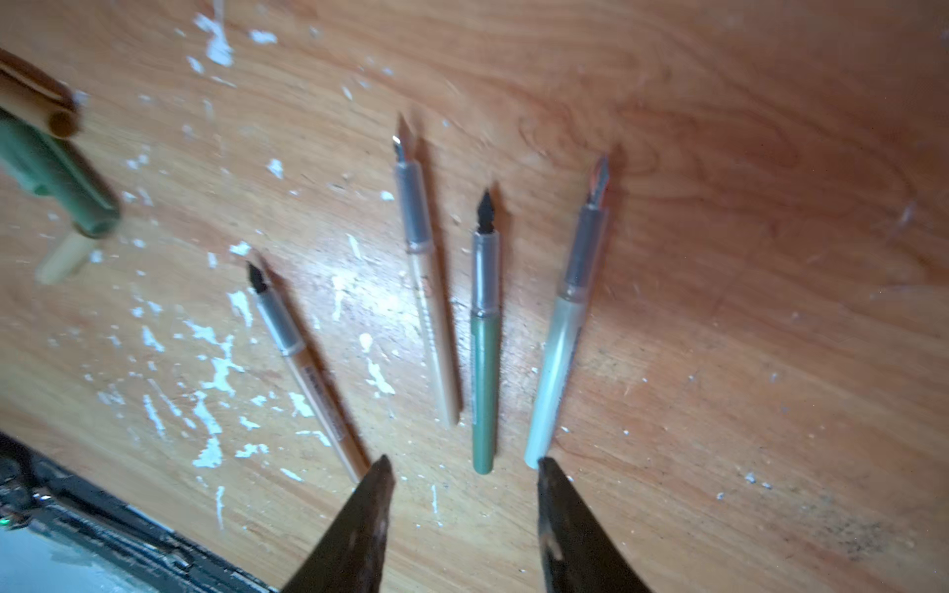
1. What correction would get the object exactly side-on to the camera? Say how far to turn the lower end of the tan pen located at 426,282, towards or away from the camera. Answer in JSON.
{"turn": "towards", "degrees": 20}
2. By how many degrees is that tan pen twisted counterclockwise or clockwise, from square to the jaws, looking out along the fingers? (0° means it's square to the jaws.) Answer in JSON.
{"direction": "counterclockwise", "degrees": 8}
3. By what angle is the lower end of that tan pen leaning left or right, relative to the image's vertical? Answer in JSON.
{"direction": "right", "degrees": 10}
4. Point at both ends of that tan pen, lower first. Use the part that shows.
450,425 and 401,134
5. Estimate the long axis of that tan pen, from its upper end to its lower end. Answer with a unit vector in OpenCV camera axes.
(0.12, 0.93, 0.35)
